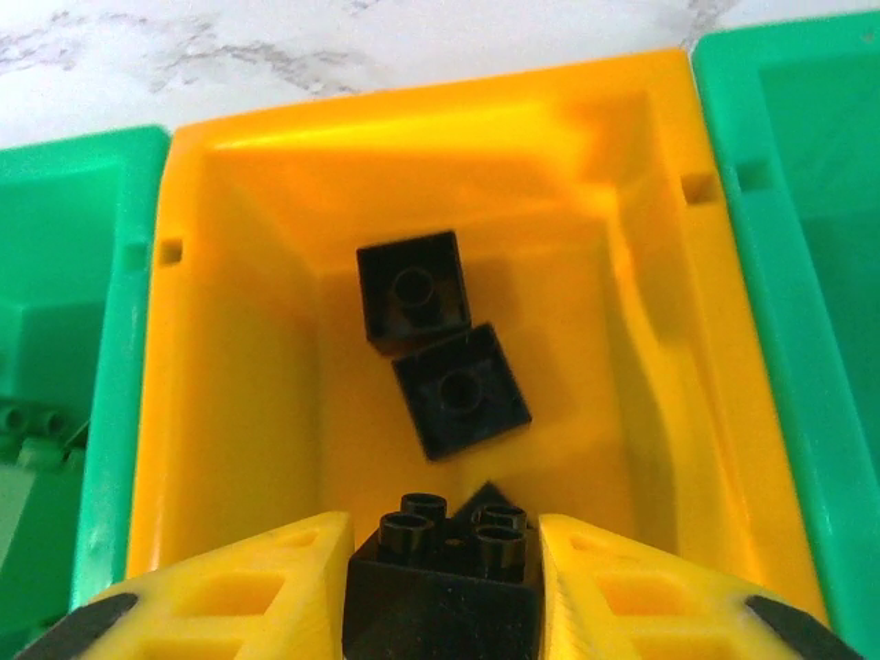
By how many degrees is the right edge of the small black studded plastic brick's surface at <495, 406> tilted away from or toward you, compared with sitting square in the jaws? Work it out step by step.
Normal (right, down, forward): [-0.03, -0.19, -0.98]
Line between the fingertips: [1.00, 0.00, -0.01]
Result: Toward by 1°
